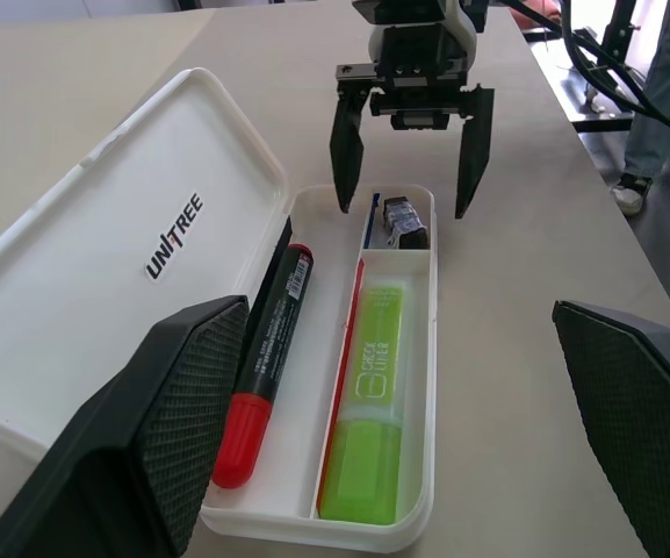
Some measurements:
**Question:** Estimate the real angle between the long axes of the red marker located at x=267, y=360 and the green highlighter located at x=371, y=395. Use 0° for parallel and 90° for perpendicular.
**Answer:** 5 degrees

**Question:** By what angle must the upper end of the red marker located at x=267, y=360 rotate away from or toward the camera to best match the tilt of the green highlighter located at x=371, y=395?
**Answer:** turn it away from the camera by 5 degrees

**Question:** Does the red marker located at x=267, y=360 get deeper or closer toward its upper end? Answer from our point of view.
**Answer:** deeper

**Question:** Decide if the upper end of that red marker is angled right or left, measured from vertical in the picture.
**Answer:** right

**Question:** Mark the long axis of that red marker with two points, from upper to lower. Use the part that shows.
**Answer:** x=302, y=245 and x=227, y=488

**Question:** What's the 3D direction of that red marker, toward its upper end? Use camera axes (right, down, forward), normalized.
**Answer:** (0.17, -0.74, 0.66)

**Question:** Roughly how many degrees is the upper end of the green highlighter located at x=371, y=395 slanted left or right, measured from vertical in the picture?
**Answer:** right by 7 degrees

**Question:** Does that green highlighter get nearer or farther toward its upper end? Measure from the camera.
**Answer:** farther

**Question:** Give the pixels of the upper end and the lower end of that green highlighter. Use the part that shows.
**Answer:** x=384, y=281 and x=356, y=523

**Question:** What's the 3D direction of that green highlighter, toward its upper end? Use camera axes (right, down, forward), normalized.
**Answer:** (0.16, -0.67, 0.73)

